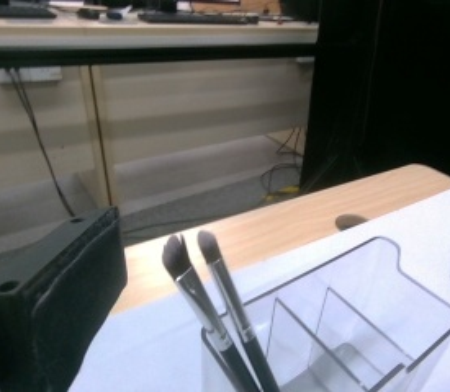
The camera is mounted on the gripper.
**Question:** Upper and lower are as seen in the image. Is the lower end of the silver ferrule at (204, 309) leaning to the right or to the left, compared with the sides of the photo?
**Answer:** To the right.

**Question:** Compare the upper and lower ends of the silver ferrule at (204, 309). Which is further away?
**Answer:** The lower end.

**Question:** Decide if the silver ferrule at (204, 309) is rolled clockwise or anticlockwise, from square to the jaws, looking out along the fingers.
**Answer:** Anticlockwise.

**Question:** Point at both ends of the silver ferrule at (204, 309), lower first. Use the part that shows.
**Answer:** (226, 348) and (183, 272)

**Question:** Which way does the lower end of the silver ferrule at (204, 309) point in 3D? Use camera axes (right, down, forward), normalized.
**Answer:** x=0.41, y=0.87, z=0.27

